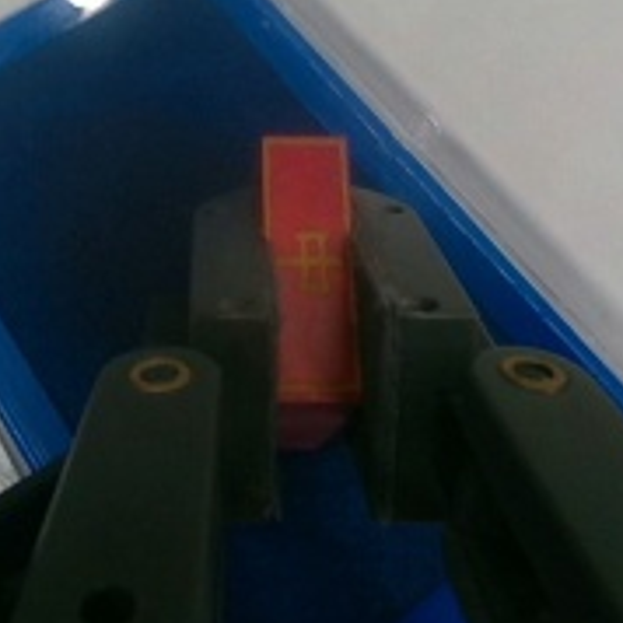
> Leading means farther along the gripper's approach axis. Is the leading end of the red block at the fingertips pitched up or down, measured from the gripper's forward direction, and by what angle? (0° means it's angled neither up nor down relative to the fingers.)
49 degrees up
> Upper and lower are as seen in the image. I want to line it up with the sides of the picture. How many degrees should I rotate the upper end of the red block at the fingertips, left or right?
turn it 5 degrees right
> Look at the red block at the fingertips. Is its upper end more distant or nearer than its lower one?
more distant
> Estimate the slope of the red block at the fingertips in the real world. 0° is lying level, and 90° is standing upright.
0 degrees
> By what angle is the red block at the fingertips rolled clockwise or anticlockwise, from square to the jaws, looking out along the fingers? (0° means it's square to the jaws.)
4 degrees anticlockwise
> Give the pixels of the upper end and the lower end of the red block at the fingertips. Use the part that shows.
(298, 136) and (326, 446)
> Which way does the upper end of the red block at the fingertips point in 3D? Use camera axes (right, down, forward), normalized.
[-0.08, -0.96, 0.26]
